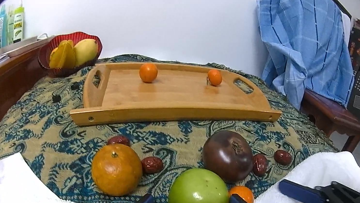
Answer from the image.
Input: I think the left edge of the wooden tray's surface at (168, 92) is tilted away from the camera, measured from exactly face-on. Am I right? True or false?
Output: false
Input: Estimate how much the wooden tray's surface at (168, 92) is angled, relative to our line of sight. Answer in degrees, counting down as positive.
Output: -68
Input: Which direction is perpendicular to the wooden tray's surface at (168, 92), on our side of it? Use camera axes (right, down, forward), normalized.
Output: [0.15, -0.90, -0.42]
